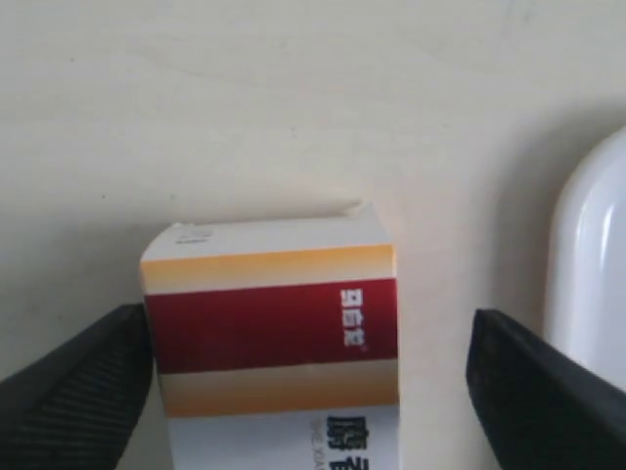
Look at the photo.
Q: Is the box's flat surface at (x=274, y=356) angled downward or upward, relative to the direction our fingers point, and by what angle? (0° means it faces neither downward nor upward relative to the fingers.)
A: Up by 7 deg
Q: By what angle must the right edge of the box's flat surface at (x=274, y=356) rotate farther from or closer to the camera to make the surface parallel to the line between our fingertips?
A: 0 deg
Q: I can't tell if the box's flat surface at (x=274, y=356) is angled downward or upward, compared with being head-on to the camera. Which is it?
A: Down
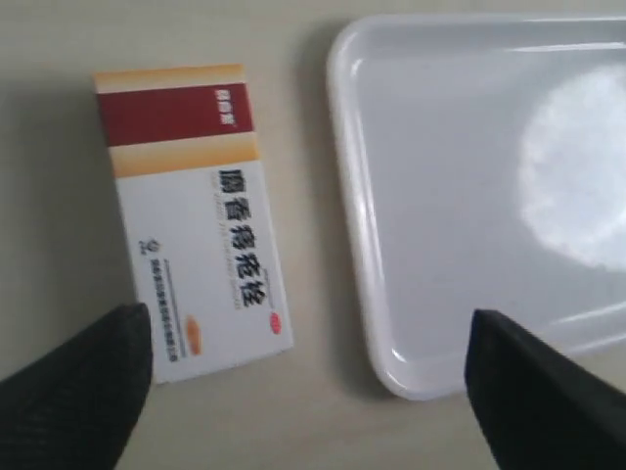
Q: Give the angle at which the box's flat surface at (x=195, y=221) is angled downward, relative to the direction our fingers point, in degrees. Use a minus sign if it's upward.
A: -20
